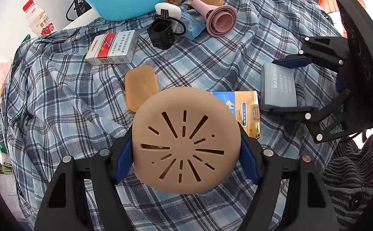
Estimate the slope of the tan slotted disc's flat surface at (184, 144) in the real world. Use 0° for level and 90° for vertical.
21 degrees
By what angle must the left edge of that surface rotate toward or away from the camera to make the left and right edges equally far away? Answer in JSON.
{"turn": "toward", "degrees": 3}
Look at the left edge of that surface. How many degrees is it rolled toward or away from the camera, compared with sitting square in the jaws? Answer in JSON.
{"direction": "away", "degrees": 3}
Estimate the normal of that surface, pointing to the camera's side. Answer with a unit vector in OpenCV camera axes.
x=-0.03, y=0.07, z=-1.00
